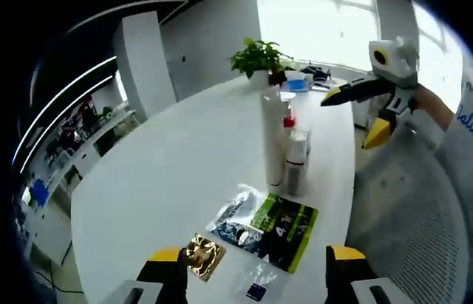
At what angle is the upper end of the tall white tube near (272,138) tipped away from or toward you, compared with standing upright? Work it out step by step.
Ends: upper (268,86); lower (275,191)
Axis, lower to upper (right, down, forward): (-0.19, -0.81, -0.55)
Up: (-0.18, -0.81, -0.56)
Result: 0°
